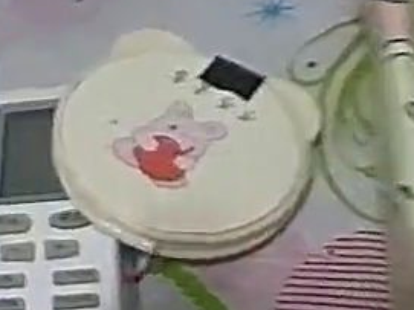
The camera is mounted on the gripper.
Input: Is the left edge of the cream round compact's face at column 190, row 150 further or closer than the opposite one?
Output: closer
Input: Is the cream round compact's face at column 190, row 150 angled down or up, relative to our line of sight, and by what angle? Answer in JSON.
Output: {"direction": "up", "degrees": 39}
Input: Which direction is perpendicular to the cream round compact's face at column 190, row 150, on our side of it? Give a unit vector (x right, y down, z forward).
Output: [0.13, -0.63, -0.77]
